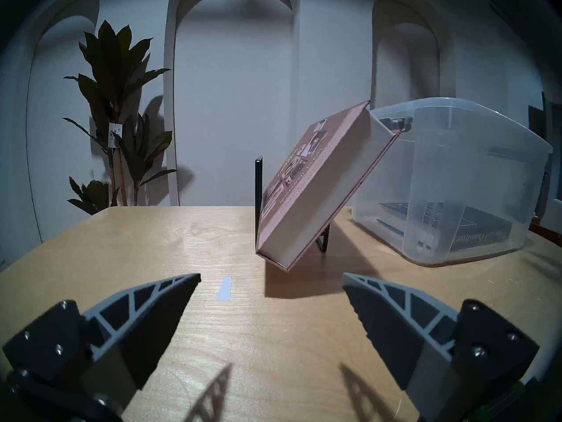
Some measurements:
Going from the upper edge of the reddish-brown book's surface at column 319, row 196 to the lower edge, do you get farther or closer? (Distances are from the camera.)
farther
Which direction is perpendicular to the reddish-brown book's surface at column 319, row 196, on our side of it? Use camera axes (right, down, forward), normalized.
x=0.02, y=0.28, z=-0.96
